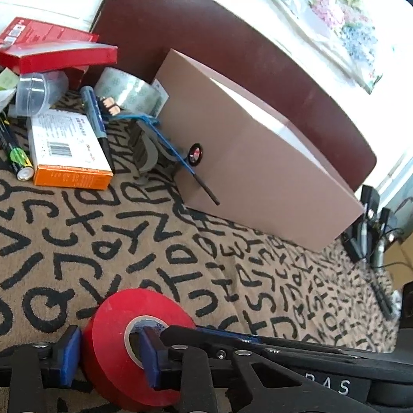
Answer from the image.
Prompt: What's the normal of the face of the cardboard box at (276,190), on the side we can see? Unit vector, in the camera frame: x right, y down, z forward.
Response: [0.30, 0.70, -0.65]

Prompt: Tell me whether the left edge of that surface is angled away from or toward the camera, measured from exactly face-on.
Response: toward the camera

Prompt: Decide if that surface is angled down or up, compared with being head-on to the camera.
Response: down

